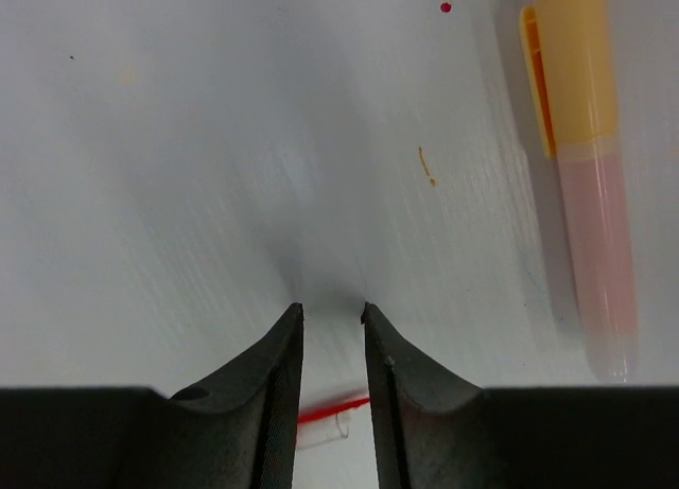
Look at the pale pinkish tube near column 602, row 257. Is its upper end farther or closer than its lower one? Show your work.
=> Ends: upper column 588, row 139; lower column 616, row 379
Axis, lower to upper (right, down, forward): [-0.36, -0.85, -0.38]
Result: closer
